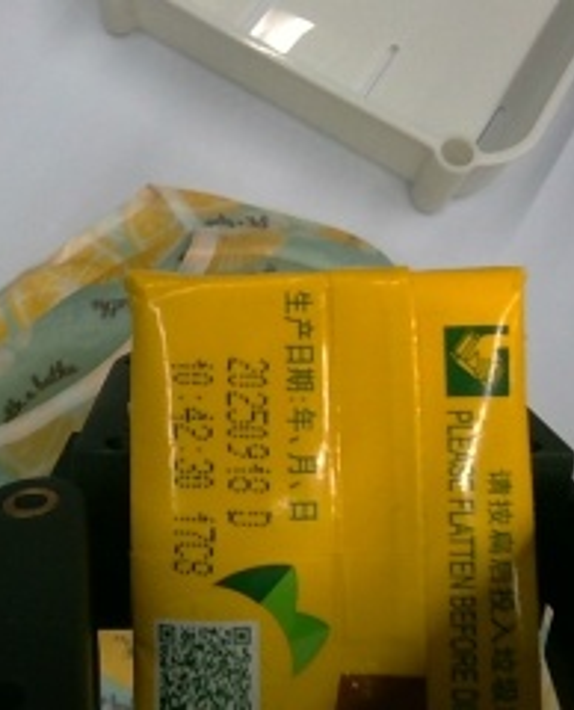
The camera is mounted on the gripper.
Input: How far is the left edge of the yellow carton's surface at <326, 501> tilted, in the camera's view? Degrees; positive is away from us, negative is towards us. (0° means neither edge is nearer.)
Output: -6
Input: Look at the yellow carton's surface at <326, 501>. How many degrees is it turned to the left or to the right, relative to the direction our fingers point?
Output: to the left by 2°
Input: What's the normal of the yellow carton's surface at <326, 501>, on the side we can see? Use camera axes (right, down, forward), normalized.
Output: (0.04, -0.08, -1.00)
